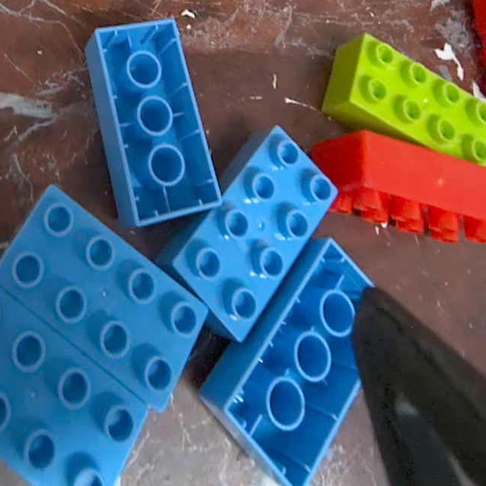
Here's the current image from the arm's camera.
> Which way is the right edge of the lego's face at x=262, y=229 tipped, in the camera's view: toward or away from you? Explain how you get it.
Normal (right, down, forward): x=0.46, y=-0.04, z=-0.89
Result: Away from me
